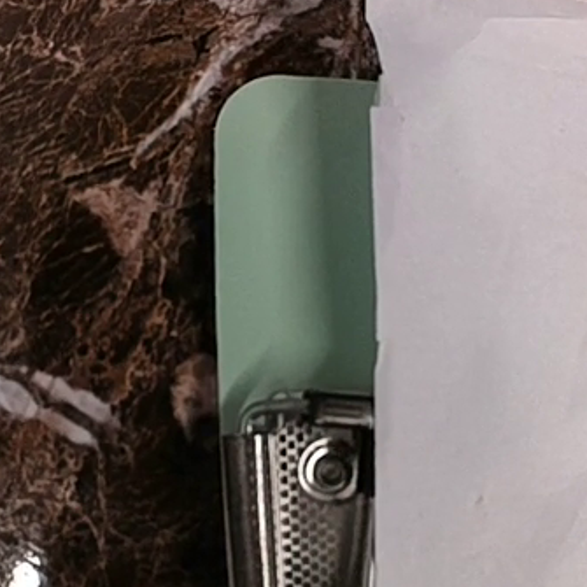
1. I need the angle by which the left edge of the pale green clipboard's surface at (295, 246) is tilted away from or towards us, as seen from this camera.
6 degrees towards
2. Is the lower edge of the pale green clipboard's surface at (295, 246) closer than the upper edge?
Yes
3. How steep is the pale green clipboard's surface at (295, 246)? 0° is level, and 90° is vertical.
6 degrees
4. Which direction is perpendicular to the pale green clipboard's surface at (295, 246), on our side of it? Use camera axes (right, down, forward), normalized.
x=0.09, y=-0.15, z=-0.98
